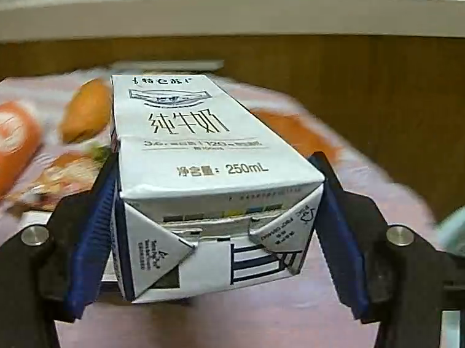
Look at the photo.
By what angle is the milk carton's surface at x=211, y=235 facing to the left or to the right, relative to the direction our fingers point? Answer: 14 degrees right
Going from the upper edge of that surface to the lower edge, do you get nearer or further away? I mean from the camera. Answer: further away
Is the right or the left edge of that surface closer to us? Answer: left
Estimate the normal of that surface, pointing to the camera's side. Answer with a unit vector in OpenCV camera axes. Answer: (0.28, 0.40, -0.87)
